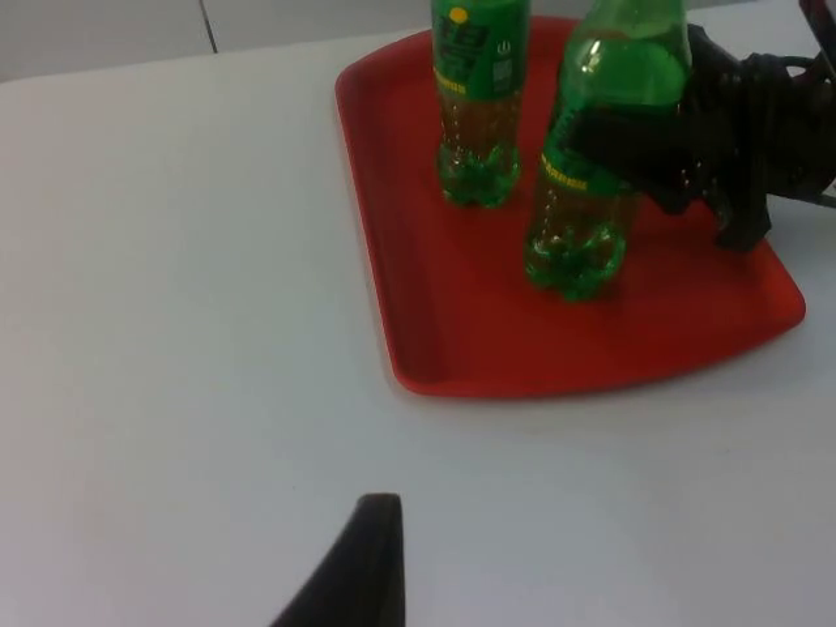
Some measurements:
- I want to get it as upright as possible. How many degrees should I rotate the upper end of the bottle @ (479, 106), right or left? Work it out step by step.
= Ends: upper (480, 0); lower (477, 205)
Axis, lower to upper (right, down, forward): [-0.05, -0.57, -0.82]
Up: [-0.05, -0.65, -0.76]
Result: 0°
